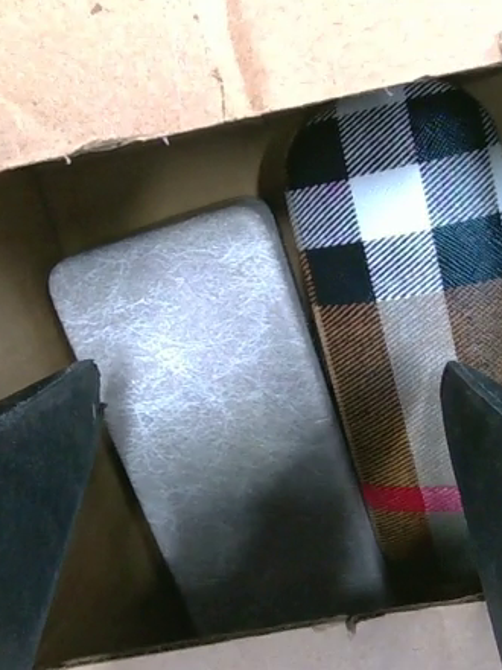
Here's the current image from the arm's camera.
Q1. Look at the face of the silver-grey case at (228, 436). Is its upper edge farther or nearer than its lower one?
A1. nearer

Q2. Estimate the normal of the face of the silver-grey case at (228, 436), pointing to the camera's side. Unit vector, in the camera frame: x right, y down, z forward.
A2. [-0.06, 0.30, -0.95]

